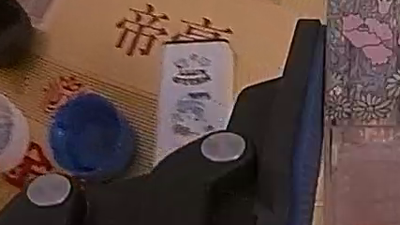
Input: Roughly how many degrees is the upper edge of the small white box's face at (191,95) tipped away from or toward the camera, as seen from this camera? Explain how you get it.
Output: Normal (right, down, forward): (-0.30, -0.35, -0.89)
Result: 24° away from the camera.
